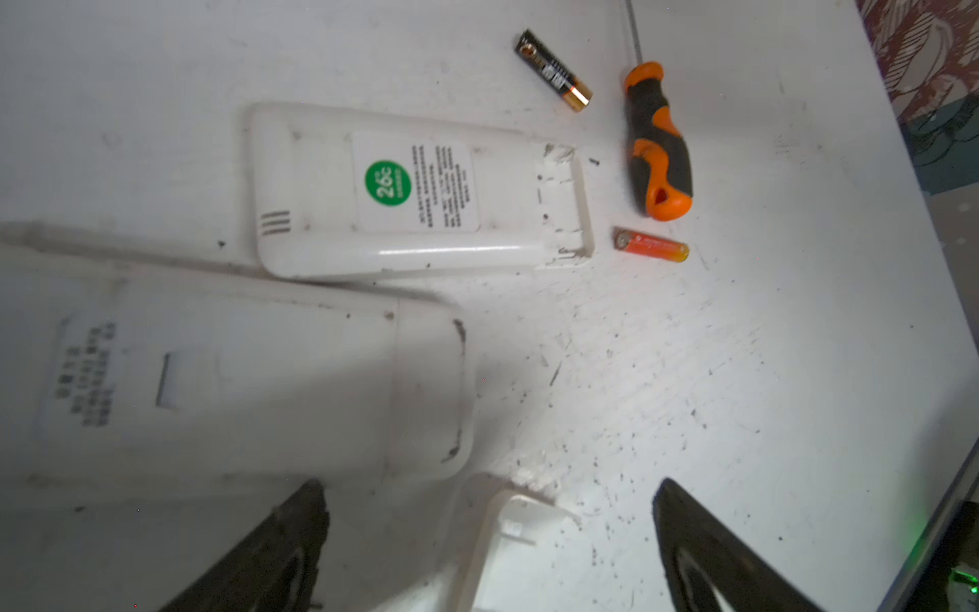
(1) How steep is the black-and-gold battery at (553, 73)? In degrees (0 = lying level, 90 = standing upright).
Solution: 2°.
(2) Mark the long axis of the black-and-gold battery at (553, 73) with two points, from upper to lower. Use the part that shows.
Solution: (519, 37) and (586, 106)
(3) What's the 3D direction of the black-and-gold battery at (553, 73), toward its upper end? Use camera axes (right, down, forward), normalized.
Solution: (-0.79, -0.54, -0.29)
